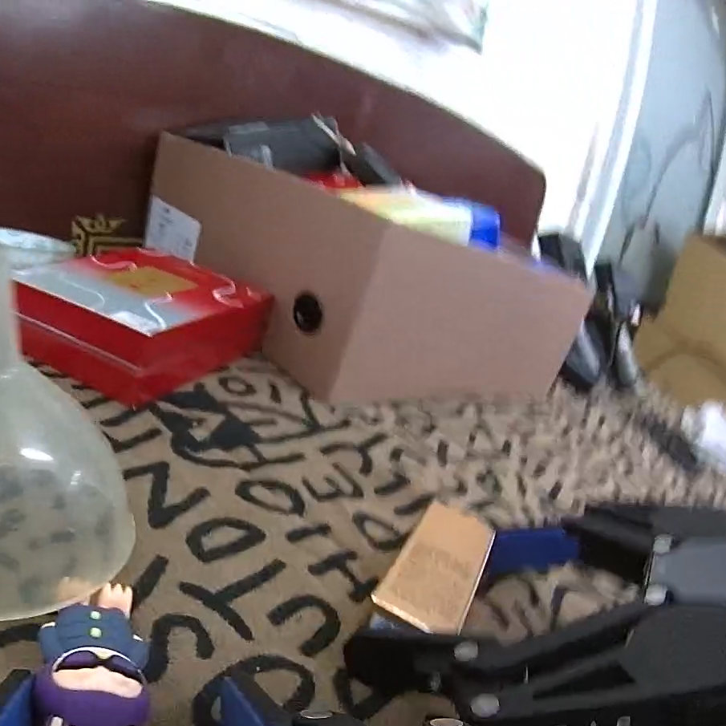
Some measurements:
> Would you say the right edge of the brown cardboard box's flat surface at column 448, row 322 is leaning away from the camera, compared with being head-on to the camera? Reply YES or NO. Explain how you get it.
Normal (right, down, forward): [0.63, 0.51, -0.59]
Result: YES
